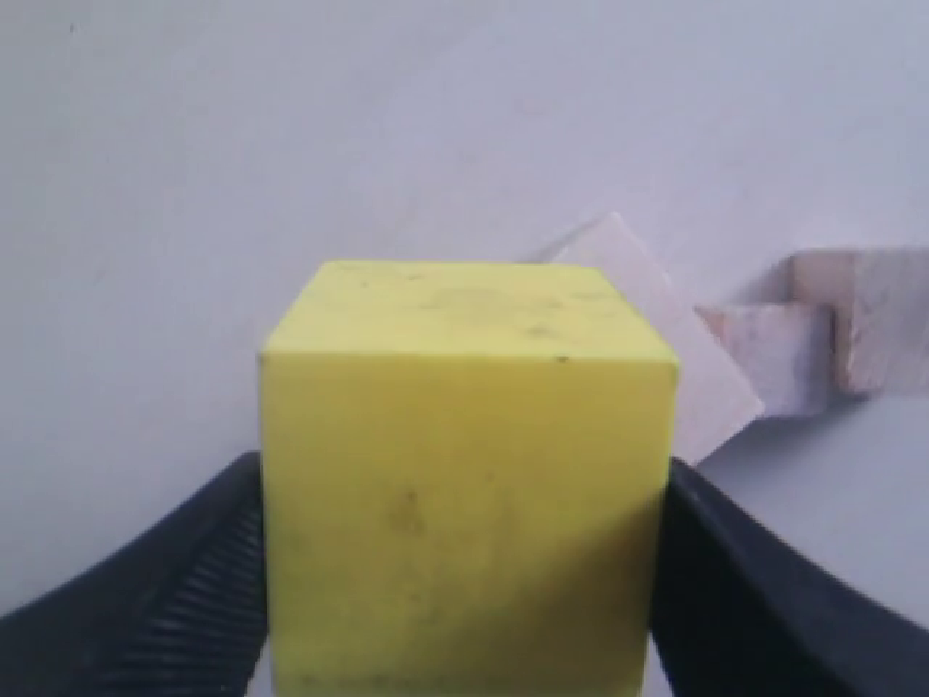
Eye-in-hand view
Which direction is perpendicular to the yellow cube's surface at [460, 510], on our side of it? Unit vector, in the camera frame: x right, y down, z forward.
[0.06, 0.29, -0.96]
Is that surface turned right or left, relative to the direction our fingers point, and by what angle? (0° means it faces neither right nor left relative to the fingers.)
Right by 3 deg.
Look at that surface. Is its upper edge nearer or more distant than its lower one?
Nearer.
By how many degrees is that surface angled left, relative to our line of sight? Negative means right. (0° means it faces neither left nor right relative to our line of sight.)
-4
